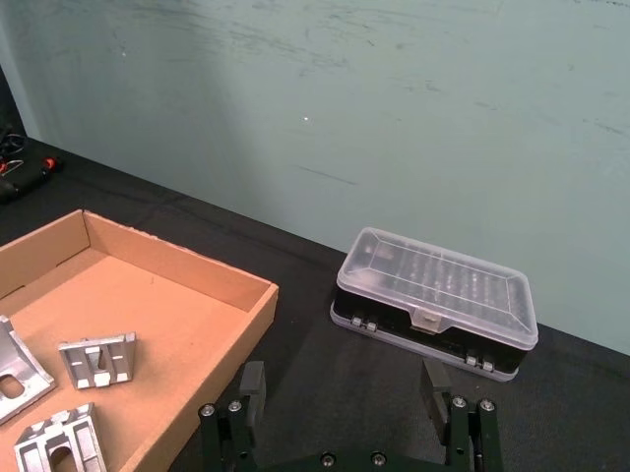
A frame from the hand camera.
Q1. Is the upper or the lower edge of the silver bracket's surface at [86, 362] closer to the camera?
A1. the upper edge

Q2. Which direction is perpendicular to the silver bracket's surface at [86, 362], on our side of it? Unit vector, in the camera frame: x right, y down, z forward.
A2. (0.32, 0.56, -0.76)

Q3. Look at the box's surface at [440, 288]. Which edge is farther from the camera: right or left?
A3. the right edge

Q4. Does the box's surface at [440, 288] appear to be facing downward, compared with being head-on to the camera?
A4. no

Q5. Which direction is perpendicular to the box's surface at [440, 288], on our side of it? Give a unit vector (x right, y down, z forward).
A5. (0.13, -0.81, -0.57)

